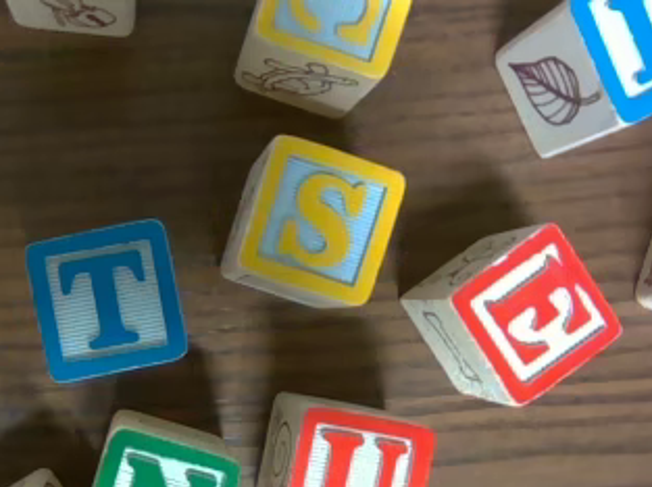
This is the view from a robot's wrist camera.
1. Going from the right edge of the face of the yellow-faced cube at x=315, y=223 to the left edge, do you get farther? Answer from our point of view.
No.
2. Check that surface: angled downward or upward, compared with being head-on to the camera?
Up.
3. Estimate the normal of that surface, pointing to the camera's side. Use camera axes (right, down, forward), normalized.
[0.28, -0.11, -0.95]
